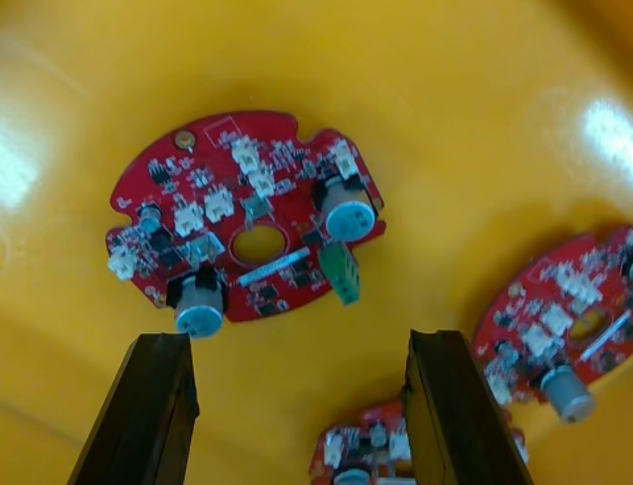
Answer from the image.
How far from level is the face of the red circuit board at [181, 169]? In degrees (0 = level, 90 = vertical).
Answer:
9°
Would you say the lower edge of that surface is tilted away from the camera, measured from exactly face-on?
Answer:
Yes
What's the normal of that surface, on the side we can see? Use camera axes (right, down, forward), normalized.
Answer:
x=0.17, y=0.66, z=-0.73
